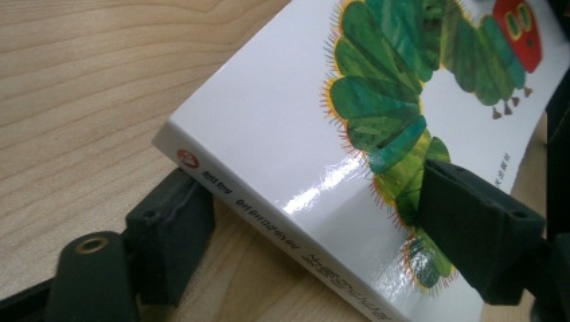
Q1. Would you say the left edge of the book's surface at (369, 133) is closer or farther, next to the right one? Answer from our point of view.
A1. Closer.

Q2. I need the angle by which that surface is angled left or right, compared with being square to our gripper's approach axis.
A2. Right by 28°.

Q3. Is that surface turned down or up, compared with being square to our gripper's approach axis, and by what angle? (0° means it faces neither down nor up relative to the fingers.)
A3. Up by 30°.

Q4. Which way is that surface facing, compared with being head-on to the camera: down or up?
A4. Up.

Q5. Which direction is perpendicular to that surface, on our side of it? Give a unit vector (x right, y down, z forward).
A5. x=0.42, y=-0.19, z=-0.89

